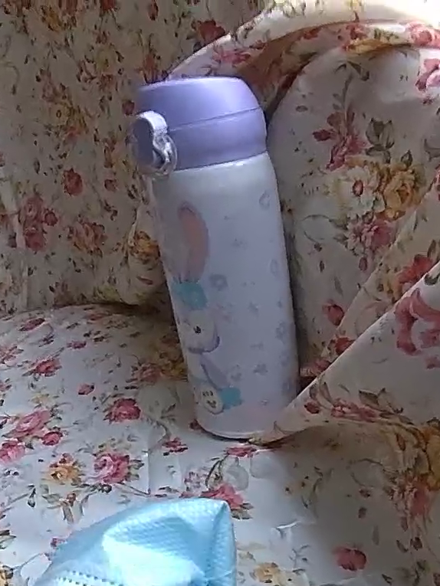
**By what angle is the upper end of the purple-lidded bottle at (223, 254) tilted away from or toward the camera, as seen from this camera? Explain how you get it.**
Ends: upper (192, 75); lower (248, 437)
Axis, lower to upper (right, down, forward): (-0.13, -0.92, -0.36)
Result: Toward by 19 degrees

